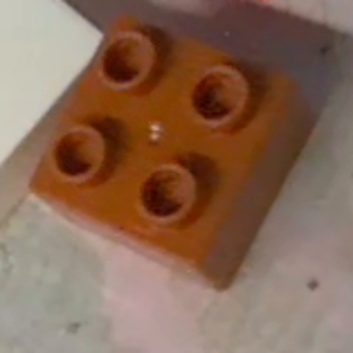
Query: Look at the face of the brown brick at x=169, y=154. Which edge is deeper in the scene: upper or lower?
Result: the upper edge
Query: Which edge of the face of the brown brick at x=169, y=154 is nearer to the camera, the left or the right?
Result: the right edge
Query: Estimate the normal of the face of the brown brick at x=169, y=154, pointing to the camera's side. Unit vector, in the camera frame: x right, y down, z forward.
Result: (-0.25, -0.27, -0.93)
